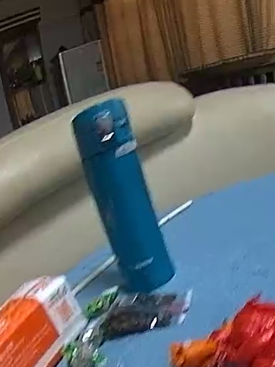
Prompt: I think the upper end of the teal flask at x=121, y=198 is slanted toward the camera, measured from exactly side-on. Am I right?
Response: yes

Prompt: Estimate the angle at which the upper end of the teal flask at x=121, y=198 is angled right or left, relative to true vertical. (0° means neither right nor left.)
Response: right by 1 degree

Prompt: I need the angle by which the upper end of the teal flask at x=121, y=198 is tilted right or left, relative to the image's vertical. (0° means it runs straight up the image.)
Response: left by 17 degrees

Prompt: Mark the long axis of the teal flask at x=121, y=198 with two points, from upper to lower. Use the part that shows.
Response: x=96, y=104 and x=153, y=291

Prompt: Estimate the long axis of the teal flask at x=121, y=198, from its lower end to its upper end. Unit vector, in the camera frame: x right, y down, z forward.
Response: (-0.32, -0.93, -0.18)

